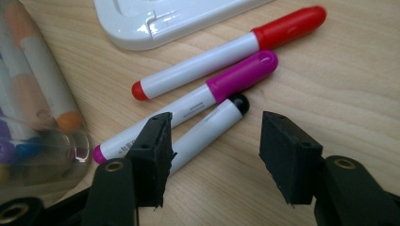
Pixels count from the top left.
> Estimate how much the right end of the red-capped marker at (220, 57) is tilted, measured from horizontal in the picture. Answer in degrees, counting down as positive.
-23
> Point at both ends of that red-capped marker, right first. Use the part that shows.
(325, 12) and (133, 94)
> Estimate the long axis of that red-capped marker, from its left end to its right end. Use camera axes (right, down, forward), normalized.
[0.92, -0.37, -0.12]
